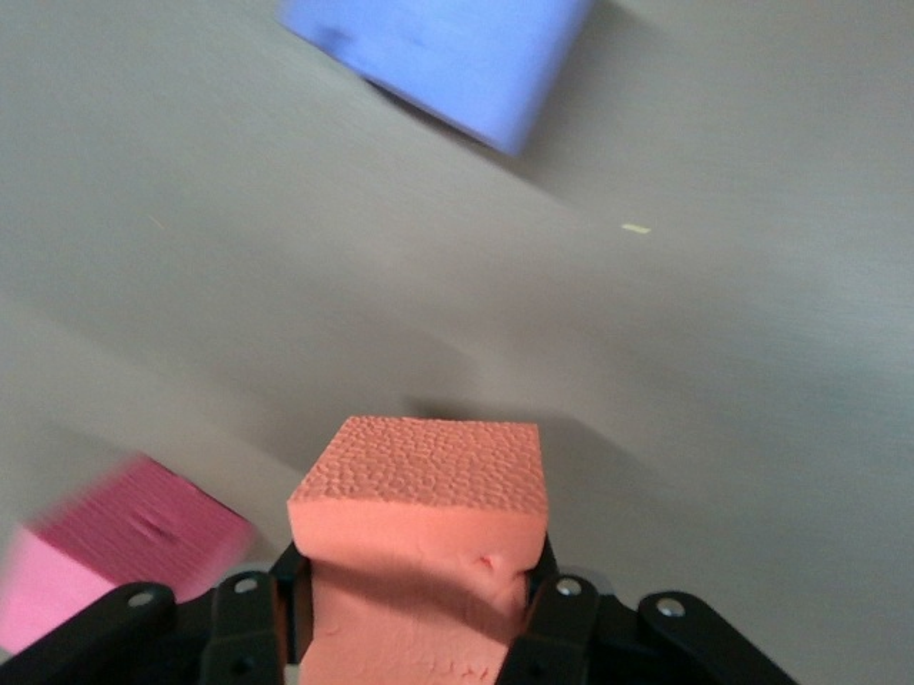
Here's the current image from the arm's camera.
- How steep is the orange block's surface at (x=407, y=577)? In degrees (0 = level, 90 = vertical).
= 4 degrees
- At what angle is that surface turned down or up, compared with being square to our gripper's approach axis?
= down by 10 degrees
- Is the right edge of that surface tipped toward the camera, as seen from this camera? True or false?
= true
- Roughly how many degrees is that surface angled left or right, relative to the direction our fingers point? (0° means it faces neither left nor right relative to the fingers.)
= left by 4 degrees
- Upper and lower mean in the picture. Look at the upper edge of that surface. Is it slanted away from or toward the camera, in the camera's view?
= toward
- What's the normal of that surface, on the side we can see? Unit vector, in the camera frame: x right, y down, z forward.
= [-0.08, 0.25, -0.96]
